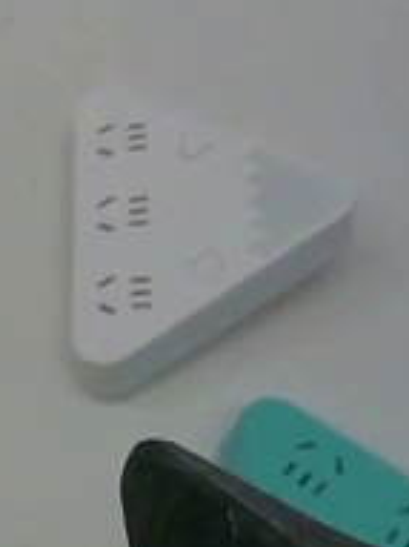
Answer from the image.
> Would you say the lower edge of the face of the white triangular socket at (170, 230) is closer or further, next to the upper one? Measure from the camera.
closer
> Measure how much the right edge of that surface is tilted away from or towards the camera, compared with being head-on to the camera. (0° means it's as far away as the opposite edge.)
4 degrees towards
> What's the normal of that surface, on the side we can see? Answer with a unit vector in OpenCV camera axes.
(-0.03, -0.53, -0.85)
